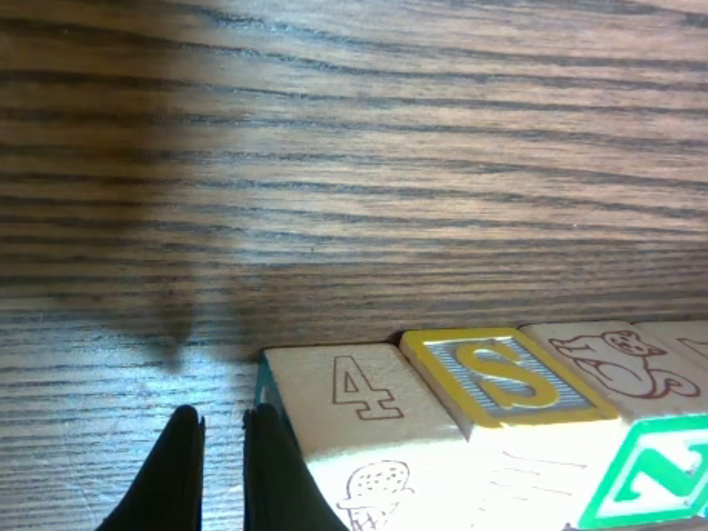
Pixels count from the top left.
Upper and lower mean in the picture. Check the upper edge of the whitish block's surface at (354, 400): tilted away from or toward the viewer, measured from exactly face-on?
Away.
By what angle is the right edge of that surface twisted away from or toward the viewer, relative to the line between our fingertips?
1° away.
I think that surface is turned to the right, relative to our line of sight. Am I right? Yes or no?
Yes.
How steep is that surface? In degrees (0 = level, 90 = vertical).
89°.
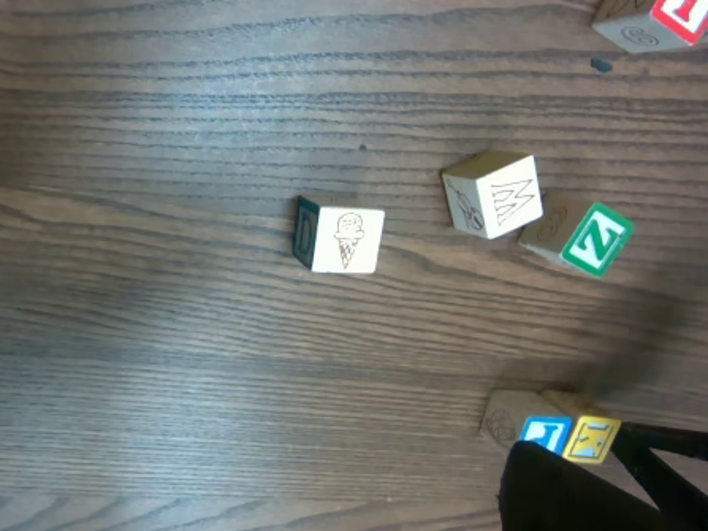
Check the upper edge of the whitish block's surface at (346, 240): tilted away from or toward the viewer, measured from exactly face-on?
Toward.
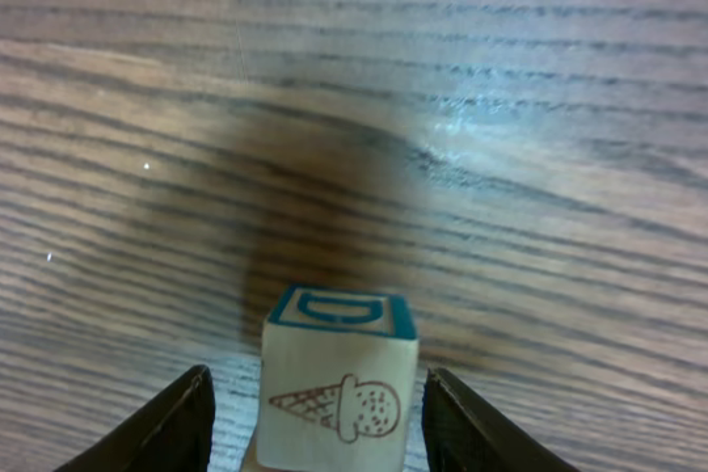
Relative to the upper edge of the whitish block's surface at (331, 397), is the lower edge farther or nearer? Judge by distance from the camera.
Farther.
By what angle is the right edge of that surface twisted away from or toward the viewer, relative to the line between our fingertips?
4° toward.
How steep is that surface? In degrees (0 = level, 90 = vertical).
4°.
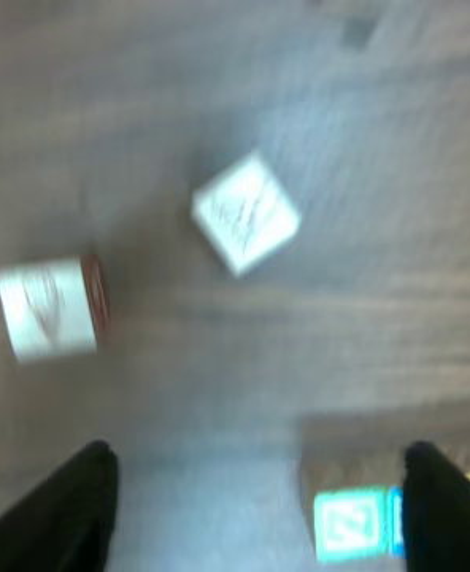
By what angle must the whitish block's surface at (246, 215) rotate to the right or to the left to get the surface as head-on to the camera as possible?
Turn it 4° left.
